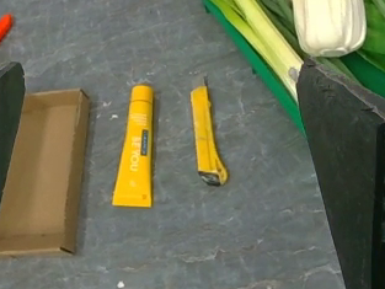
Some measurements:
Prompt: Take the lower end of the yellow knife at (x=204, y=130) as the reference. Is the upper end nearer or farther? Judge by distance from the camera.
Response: farther

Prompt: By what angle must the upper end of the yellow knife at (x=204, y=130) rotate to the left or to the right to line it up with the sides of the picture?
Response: turn it right by 7°

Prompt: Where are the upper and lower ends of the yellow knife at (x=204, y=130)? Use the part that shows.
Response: (x=197, y=76) and (x=211, y=186)

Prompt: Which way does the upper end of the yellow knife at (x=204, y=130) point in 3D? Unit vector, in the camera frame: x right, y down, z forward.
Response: (-0.09, -0.91, 0.40)

